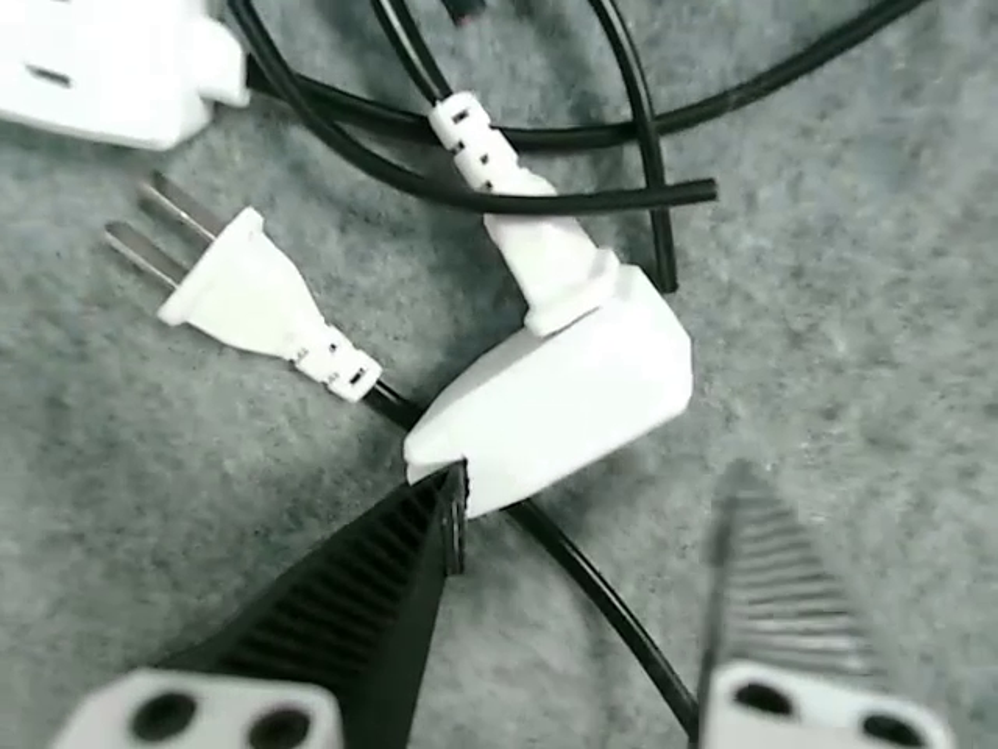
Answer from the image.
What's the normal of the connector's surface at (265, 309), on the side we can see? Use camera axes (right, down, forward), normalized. x=-0.01, y=0.39, z=-0.92
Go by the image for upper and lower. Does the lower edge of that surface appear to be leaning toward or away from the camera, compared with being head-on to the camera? Away.
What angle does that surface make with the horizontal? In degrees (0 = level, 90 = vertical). 3°.
